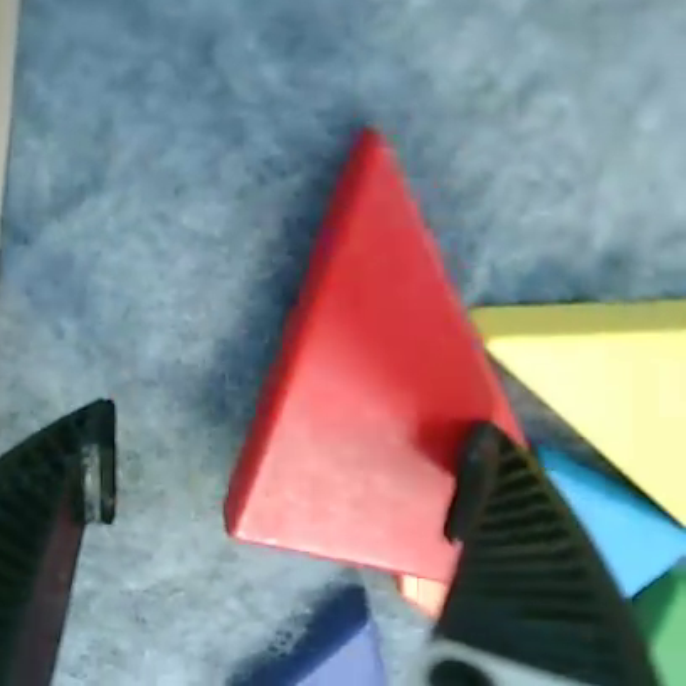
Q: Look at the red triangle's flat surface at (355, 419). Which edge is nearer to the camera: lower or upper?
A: the upper edge
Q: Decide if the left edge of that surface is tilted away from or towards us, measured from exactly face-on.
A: towards us
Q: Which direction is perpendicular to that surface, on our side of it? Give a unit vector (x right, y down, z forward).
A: x=0.24, y=0.49, z=-0.84
